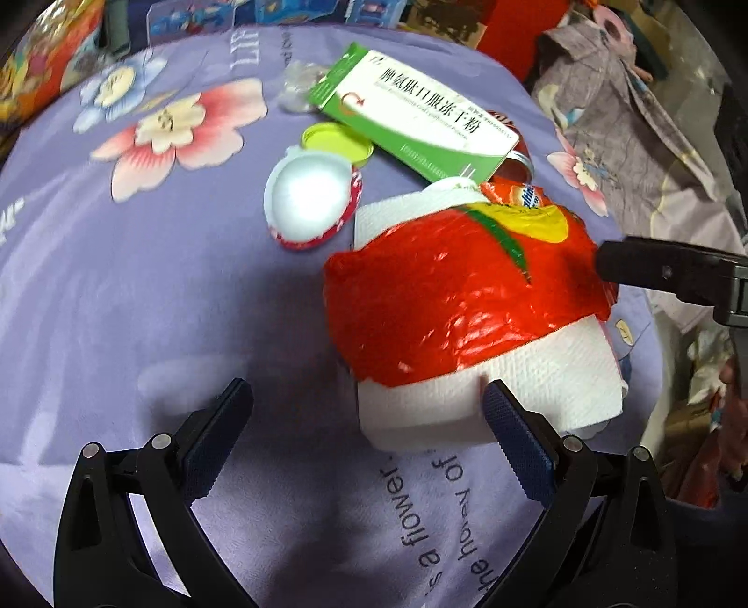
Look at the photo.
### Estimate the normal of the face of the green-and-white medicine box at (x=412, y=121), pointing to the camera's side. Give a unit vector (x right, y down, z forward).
[-0.27, 0.27, -0.92]

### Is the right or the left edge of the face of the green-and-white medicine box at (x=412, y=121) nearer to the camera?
the right edge

